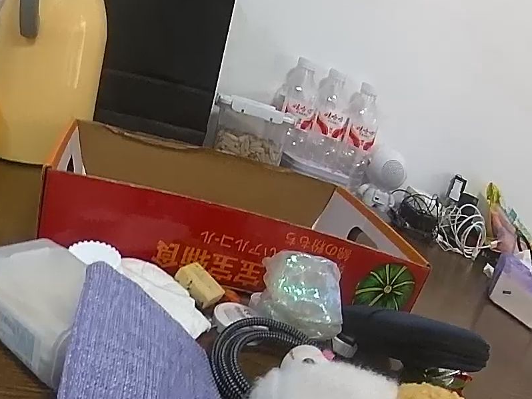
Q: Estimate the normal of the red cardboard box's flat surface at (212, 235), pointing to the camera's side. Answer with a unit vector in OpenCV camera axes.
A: [0.25, 0.31, -0.92]
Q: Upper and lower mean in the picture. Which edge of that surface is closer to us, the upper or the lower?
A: Upper
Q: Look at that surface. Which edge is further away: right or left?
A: Right
